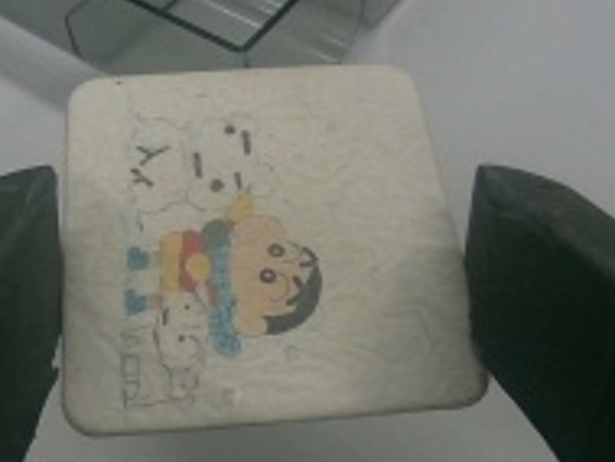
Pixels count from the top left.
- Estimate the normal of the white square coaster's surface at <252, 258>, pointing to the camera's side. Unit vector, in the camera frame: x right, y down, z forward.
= x=0.13, y=-0.36, z=-0.92
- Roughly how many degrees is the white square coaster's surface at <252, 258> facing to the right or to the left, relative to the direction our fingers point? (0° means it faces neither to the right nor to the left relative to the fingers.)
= 0°
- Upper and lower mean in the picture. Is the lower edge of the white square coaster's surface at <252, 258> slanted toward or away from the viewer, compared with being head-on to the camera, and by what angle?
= Toward the viewer by 19°
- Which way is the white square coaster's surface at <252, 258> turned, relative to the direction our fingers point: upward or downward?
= Upward
